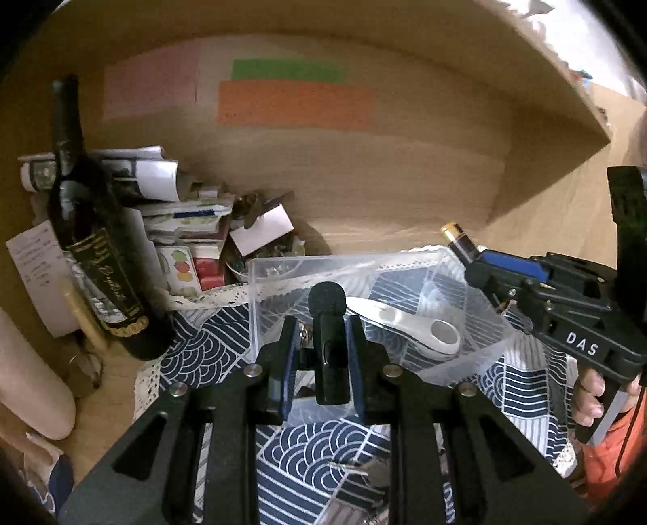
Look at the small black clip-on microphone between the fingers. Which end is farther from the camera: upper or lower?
Upper
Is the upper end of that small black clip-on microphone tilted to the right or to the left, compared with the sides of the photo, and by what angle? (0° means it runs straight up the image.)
5° left
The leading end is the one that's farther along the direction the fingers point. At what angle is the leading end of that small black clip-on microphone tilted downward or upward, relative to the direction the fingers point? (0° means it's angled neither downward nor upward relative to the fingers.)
45° up
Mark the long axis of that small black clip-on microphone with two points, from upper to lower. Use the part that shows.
column 324, row 282 and column 334, row 405
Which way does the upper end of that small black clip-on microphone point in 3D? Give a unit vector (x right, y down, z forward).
[-0.07, -0.87, 0.50]
